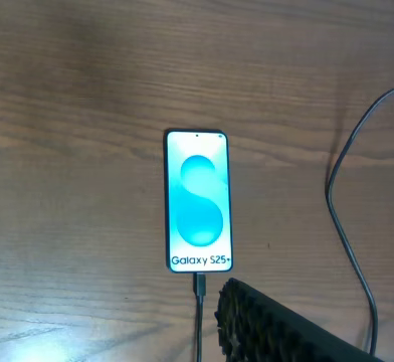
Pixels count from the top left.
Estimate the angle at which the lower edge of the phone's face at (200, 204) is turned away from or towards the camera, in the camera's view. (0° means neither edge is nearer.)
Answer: 3° towards the camera
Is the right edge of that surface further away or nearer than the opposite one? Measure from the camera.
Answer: further away
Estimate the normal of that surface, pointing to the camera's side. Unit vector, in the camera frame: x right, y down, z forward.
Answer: (0.45, -0.11, -0.89)
